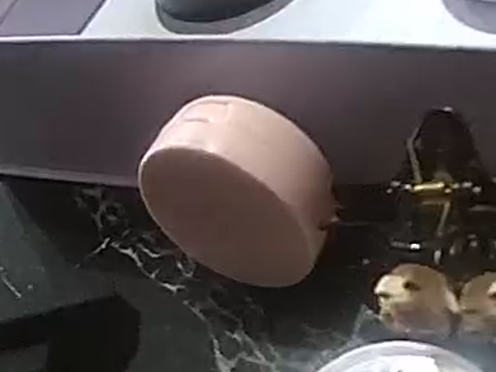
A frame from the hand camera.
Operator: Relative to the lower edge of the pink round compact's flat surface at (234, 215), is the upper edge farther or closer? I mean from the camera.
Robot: Closer.
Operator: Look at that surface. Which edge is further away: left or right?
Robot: Left.
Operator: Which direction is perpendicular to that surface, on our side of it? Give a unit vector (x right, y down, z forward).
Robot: (-0.45, 0.69, -0.57)
